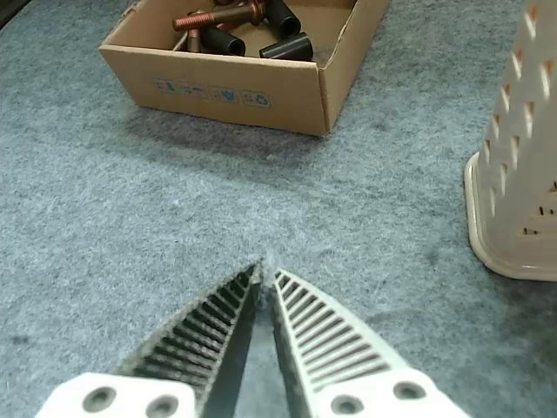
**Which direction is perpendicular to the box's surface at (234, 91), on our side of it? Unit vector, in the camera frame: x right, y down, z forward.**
[-0.38, 0.82, -0.43]

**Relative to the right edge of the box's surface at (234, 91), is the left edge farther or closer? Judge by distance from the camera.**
farther

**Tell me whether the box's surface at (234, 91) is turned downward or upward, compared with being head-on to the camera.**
down

